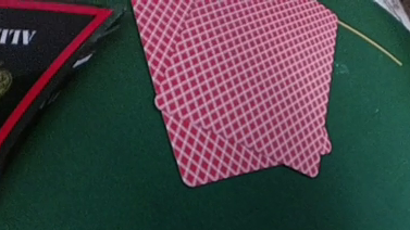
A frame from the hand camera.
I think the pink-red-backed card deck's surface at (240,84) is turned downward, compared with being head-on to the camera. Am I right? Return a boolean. false
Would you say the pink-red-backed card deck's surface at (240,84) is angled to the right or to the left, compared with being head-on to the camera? to the right
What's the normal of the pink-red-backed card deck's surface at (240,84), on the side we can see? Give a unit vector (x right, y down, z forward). x=0.42, y=-0.38, z=-0.83
